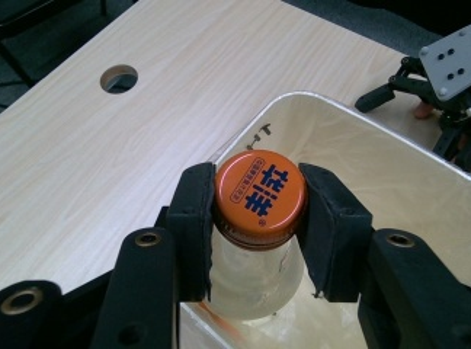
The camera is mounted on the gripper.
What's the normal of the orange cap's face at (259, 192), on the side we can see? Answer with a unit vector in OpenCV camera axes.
(0.00, -0.50, -0.87)
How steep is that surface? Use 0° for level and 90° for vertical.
5 degrees.
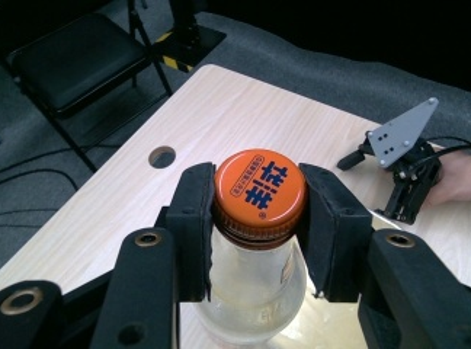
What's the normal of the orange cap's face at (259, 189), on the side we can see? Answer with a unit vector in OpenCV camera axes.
(0.00, -0.60, -0.80)
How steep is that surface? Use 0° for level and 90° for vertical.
7 degrees.
